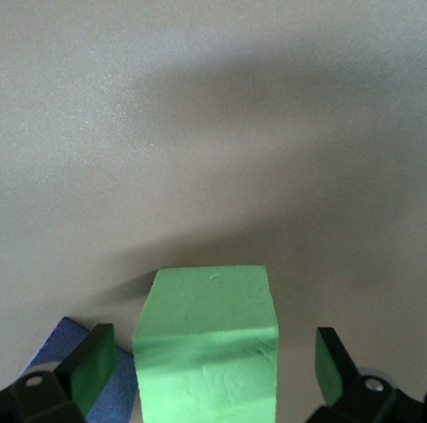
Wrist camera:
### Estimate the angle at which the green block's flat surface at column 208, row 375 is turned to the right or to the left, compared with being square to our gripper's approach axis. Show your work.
Normal (right, down, forward): x=0.00, y=0.29, z=-0.96
Fingers: x=0.07, y=-0.08, z=0.99
Result: to the right by 4 degrees

